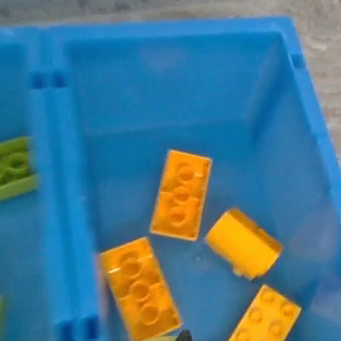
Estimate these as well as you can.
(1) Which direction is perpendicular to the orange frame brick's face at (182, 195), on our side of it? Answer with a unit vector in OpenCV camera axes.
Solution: (0.05, -0.37, -0.93)
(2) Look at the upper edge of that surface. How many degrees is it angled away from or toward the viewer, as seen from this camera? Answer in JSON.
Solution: {"direction": "away", "degrees": 19}
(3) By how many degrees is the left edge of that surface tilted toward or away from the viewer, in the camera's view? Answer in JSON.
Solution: {"direction": "toward", "degrees": 4}
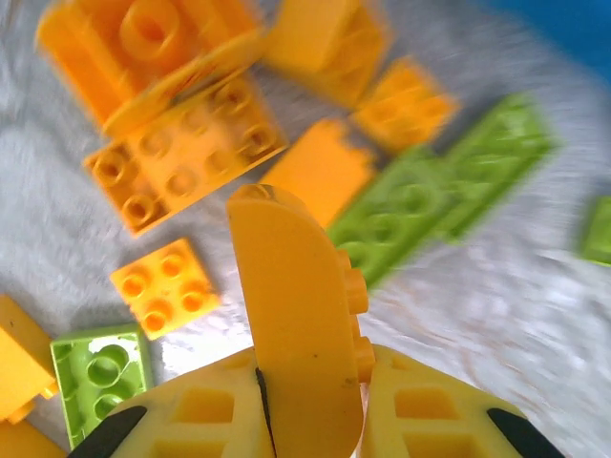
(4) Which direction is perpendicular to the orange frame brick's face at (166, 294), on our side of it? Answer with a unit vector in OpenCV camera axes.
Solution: (0.12, 0.09, -0.99)
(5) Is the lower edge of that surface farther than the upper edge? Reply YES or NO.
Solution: YES
